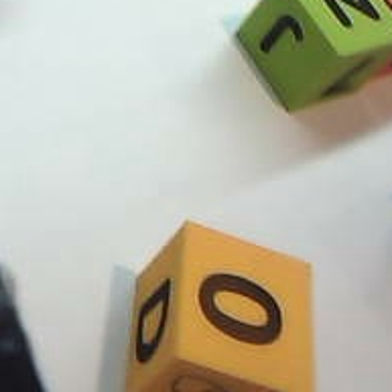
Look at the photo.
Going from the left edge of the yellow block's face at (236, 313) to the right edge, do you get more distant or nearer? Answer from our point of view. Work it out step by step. Normal (right, down, forward): x=0.42, y=-0.47, z=-0.78
Result: More distant
